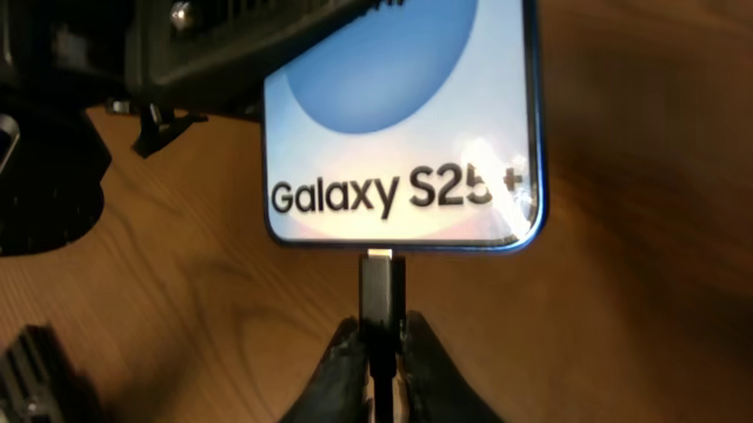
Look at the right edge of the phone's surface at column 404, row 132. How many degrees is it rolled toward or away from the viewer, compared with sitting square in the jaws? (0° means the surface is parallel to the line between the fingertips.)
26 deg toward
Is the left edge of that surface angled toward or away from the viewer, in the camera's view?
Away
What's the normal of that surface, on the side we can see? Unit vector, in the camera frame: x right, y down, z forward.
[-0.44, 0.00, -0.90]
